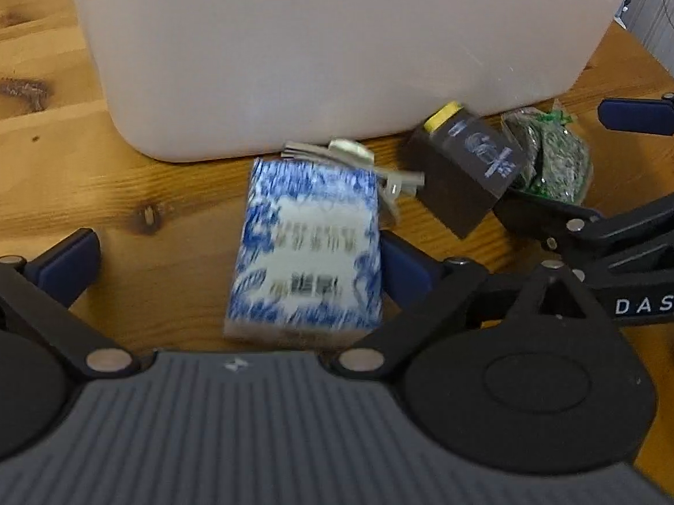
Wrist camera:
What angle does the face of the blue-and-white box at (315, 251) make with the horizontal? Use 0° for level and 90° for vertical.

8 deg

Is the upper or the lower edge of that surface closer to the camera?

lower

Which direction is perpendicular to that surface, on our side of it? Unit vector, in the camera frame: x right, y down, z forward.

x=0.10, y=-0.38, z=-0.92

